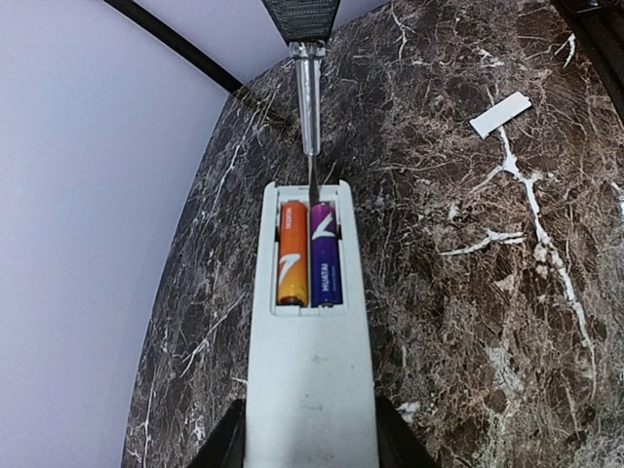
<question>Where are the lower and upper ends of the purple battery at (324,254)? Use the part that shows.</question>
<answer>(327,305) and (321,203)</answer>
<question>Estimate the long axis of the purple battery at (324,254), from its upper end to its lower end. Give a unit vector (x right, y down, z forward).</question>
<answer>x=0.02, y=0.76, z=-0.65</answer>
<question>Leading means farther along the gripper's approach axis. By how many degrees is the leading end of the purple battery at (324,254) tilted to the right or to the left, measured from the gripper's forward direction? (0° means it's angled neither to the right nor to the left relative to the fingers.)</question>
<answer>0°</answer>
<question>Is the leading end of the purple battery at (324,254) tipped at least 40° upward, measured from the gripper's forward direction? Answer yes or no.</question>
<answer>no</answer>
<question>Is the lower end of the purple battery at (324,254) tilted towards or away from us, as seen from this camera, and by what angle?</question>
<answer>towards us by 38°</answer>
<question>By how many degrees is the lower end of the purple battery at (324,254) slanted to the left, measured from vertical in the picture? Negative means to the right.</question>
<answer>-3</answer>
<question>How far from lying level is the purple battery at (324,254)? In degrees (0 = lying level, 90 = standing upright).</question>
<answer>7°</answer>
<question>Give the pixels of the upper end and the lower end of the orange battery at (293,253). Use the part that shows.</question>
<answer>(294,202) and (292,305)</answer>
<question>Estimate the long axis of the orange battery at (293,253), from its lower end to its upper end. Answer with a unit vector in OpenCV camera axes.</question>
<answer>x=-0.01, y=-0.76, z=0.66</answer>
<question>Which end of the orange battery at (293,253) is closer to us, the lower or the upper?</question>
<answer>the lower end</answer>
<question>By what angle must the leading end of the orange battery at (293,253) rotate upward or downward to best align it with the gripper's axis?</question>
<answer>turn it downward by 25°</answer>
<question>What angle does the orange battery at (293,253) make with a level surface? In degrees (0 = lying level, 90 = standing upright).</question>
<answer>7°</answer>
